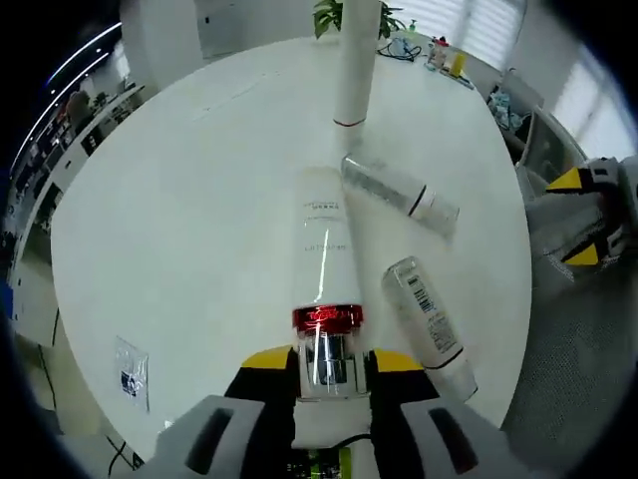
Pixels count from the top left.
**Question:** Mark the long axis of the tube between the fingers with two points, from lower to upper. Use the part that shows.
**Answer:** (333, 398) and (318, 167)

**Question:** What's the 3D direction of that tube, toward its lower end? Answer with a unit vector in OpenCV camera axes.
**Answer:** [0.04, 0.83, -0.56]

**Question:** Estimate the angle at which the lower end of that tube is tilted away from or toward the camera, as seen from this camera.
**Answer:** toward by 31°

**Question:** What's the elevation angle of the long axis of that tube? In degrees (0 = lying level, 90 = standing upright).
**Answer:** 6°

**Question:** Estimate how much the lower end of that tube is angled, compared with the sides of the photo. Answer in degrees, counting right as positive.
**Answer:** 4

